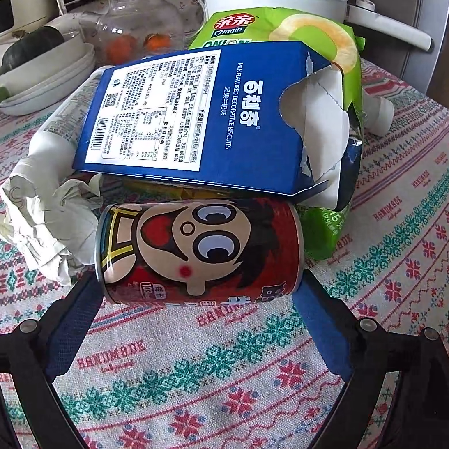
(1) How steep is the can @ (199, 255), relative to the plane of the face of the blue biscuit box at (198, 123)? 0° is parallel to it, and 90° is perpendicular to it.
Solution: 25 deg
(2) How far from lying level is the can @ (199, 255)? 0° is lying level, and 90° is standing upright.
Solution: 2 deg
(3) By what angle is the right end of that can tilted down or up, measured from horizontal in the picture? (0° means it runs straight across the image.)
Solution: 0 deg
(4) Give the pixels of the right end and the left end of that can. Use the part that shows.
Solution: (303, 251) and (95, 252)
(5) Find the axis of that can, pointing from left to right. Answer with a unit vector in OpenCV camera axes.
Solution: (1.00, -0.01, 0.09)
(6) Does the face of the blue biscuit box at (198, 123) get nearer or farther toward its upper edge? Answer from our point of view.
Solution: farther
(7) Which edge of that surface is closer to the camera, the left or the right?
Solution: the right edge
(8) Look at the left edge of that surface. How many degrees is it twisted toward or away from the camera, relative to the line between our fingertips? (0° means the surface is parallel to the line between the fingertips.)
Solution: away from the camera by 26 deg
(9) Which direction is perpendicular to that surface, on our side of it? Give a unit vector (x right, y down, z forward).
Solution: (-0.34, -0.08, -0.94)
